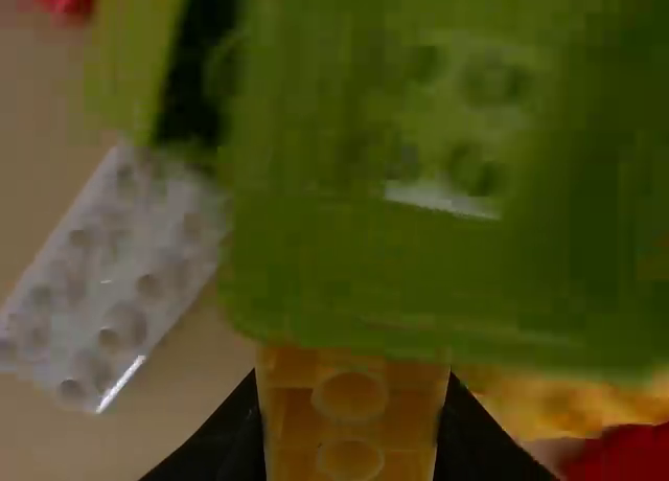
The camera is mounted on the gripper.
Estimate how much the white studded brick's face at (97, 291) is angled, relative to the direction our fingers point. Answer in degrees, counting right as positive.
3
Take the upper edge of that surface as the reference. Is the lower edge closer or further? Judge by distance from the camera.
Further.
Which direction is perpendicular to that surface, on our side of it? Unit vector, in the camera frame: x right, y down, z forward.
(0.03, 0.29, -0.96)
